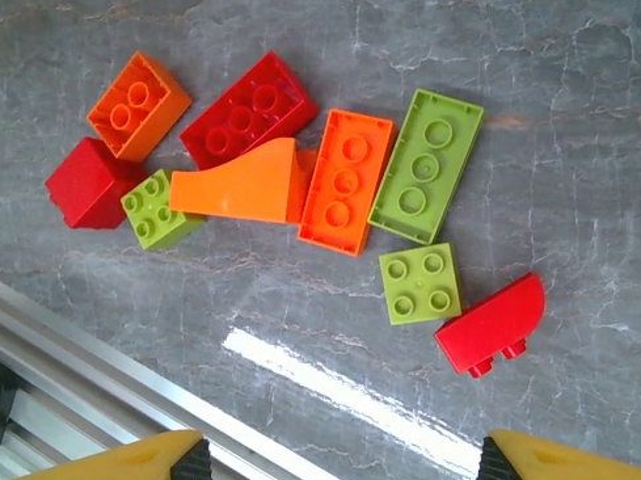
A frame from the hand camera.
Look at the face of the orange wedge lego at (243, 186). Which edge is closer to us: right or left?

right

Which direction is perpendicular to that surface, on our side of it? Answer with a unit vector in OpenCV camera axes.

[-0.37, -0.01, -0.93]

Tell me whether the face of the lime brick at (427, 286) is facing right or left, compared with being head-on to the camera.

left

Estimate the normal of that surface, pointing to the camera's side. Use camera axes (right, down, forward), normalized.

[-0.37, -0.04, -0.93]

